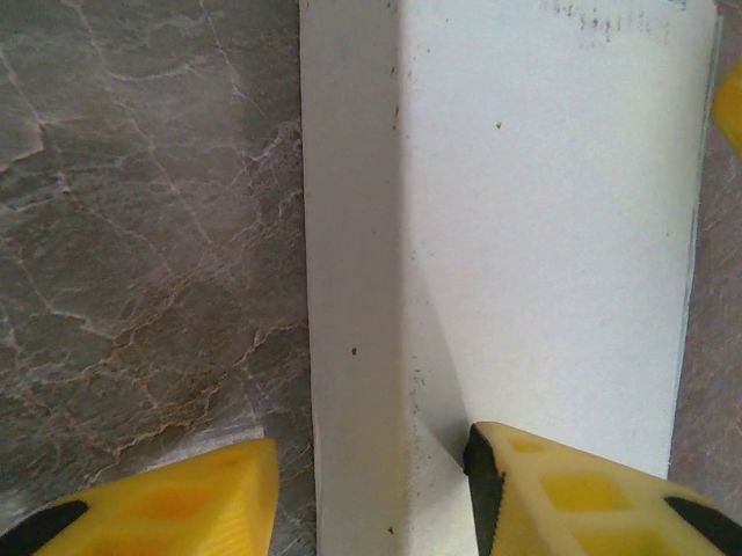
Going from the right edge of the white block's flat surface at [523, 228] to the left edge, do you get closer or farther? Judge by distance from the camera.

closer

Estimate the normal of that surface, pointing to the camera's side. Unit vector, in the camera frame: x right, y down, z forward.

[0.52, 0.16, -0.84]

